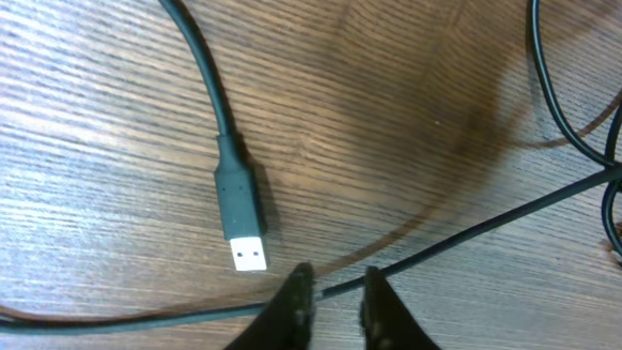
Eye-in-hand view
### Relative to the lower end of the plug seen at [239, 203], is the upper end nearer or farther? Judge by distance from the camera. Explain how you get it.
Ends: upper [226, 135]; lower [252, 272]
Axis, lower to upper (right, down, forward): (-0.15, -0.97, -0.19)
Result: Nearer.

